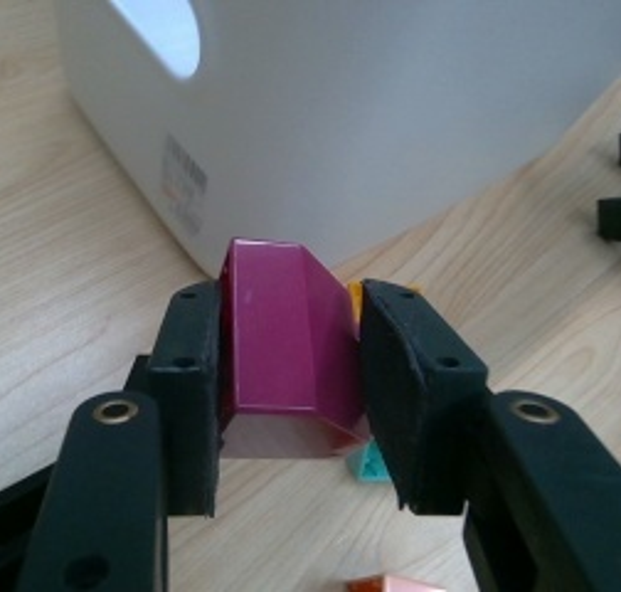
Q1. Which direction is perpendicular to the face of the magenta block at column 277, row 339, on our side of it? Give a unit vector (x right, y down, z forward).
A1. (0.23, -0.53, -0.82)

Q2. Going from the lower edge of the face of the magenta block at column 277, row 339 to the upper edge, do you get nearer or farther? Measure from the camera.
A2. Farther

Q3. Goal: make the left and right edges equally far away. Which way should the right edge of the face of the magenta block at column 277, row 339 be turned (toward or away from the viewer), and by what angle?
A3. Turn it toward the viewer by 11 deg

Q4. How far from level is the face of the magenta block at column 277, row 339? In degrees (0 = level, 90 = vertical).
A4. 5 deg

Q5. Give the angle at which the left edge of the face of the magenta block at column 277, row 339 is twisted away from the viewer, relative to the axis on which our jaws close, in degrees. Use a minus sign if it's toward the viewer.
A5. -7

